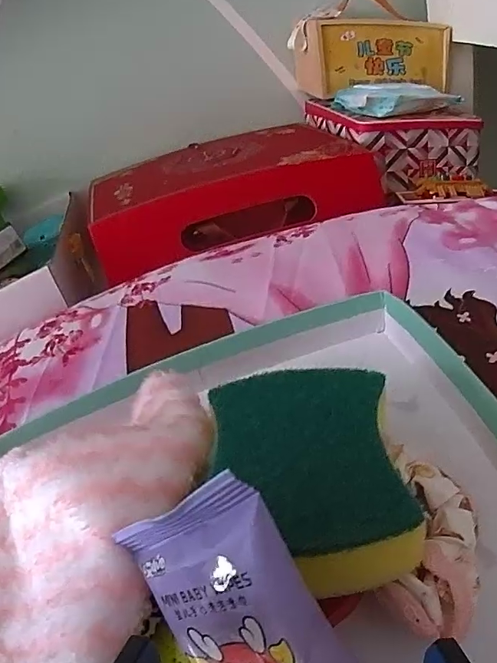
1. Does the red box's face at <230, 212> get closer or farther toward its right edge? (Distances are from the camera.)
Farther.
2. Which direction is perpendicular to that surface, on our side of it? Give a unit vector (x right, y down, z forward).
(0.20, 0.20, -0.96)
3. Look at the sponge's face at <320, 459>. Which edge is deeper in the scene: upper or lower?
The upper edge.
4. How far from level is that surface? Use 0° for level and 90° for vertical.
10 degrees.
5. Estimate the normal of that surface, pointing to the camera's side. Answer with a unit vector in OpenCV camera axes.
(-0.18, -0.88, -0.45)
